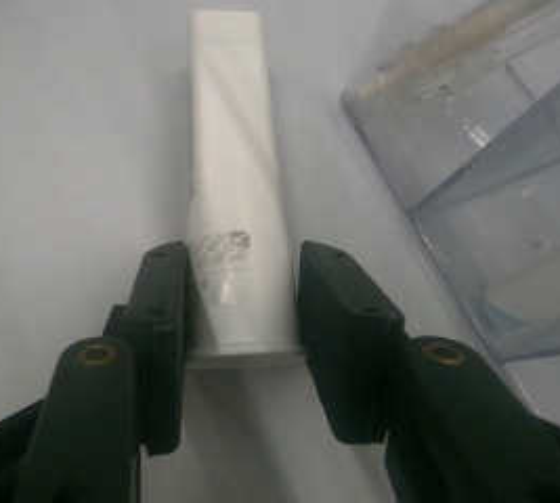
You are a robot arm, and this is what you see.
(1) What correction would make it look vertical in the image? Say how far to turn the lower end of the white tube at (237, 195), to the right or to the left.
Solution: turn it left by 4 degrees
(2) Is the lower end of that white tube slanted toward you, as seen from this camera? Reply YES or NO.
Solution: YES
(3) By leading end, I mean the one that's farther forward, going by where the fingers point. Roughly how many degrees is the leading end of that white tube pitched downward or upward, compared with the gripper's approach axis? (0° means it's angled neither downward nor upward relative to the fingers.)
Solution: up by 49 degrees
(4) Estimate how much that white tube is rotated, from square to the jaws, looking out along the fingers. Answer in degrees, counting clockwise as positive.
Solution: -2
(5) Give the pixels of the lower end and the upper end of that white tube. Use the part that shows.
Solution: (248, 367) and (224, 8)
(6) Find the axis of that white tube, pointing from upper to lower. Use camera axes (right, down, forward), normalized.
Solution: (0.09, 0.92, -0.38)
